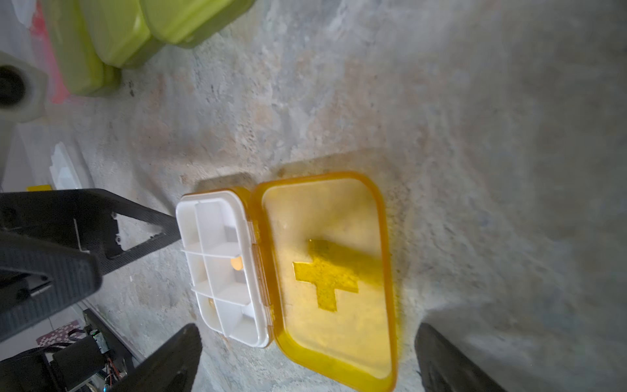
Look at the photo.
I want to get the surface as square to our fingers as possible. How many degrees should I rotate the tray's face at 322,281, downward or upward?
Turn it 11° downward
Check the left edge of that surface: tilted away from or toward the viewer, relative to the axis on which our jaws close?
Away from the viewer
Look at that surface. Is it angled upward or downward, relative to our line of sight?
Downward
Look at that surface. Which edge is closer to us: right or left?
The right edge
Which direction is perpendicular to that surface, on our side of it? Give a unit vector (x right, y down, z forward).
(-0.49, 0.19, -0.85)
